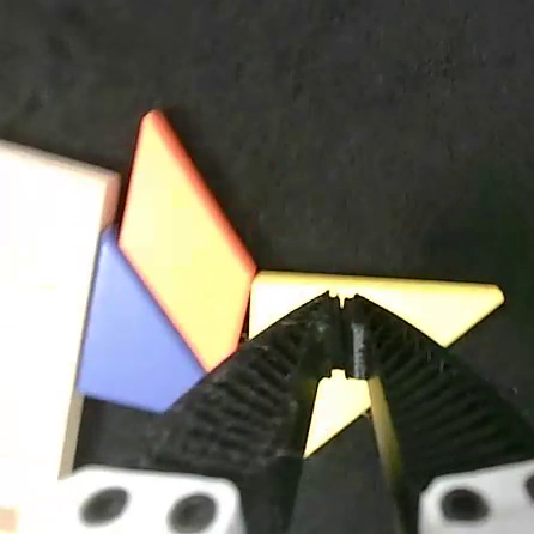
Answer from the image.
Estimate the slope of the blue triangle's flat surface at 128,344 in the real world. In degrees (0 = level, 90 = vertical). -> 2°.
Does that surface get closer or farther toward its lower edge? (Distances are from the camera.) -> Farther.
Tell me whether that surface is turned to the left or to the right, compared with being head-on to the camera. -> Left.
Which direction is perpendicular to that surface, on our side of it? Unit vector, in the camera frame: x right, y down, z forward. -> (-0.16, 0.31, -0.94)
